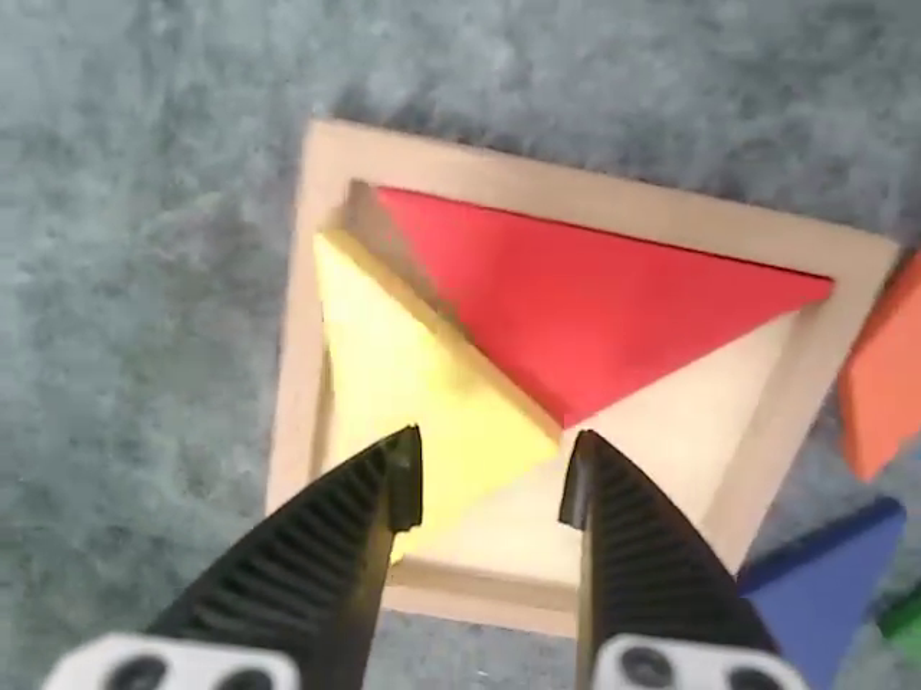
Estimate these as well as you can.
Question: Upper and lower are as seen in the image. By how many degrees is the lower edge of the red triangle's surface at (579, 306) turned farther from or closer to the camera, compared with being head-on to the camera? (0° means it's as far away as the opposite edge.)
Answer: farther by 21 degrees

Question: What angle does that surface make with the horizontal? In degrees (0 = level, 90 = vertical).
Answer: 1 degree

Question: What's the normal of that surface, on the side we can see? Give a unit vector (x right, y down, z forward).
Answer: [-0.02, 0.40, -0.92]

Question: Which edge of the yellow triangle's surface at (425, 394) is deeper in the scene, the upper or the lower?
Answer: lower

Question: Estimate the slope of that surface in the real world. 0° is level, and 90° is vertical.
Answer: 8 degrees

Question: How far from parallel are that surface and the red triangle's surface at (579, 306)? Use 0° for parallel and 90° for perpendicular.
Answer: 10 degrees

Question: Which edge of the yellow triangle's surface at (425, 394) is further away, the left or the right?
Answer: left

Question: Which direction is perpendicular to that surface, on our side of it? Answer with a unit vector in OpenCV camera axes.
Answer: [-0.17, 0.46, -0.87]

